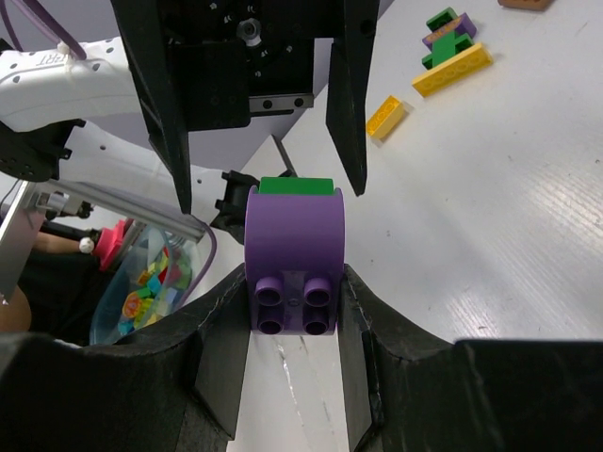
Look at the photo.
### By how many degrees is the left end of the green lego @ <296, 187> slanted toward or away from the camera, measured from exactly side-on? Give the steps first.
Ends: left <258, 186>; right <334, 187>
Axis, right to left (right, down, forward): [-1.00, -0.01, 0.01]
Result: Away by 2 degrees.

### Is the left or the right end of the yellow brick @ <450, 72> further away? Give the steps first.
Ends: right <489, 51>; left <415, 91>
Axis, left to right (right, down, forward): [0.67, -0.23, -0.71]
Result: Left.

